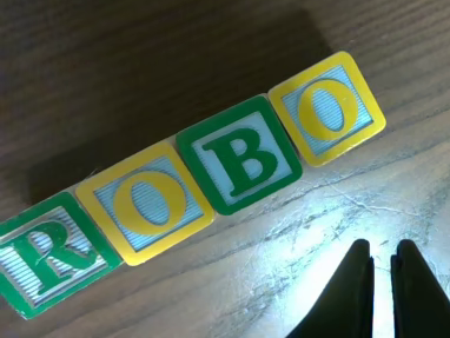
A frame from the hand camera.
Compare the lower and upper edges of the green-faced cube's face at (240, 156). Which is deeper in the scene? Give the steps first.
Normal (right, down, forward): [-0.13, 0.20, -0.97]
Result: The lower edge
